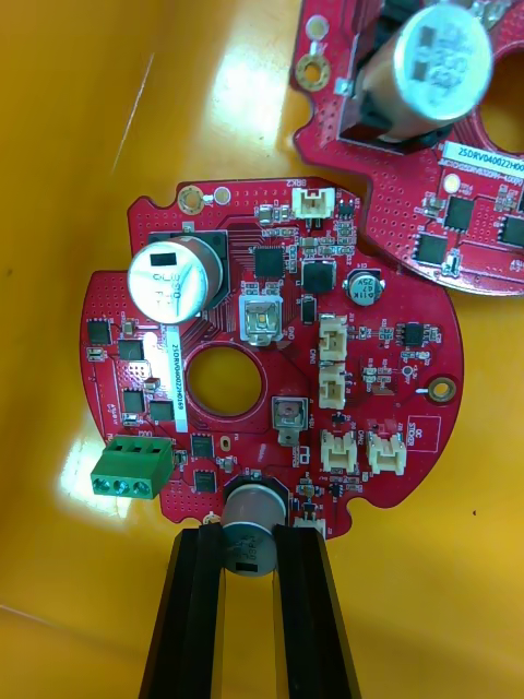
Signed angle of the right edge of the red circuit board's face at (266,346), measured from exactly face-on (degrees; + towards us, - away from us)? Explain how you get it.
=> Normal (right, down, forward): x=-0.06, y=0.32, z=-0.95
Result: 3
